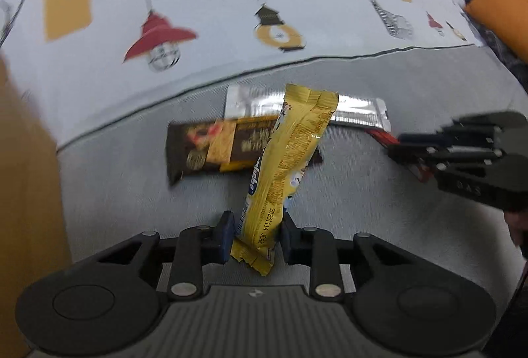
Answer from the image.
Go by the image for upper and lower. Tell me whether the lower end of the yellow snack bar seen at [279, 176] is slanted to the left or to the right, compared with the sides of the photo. To the left
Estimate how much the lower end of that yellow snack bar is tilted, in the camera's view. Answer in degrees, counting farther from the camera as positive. 5
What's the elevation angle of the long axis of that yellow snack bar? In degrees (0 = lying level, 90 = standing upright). 33 deg
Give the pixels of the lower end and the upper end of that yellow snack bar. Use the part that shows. [240, 266] and [315, 84]
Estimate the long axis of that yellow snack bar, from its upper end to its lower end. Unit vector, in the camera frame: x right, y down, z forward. (-0.37, 0.92, 0.10)
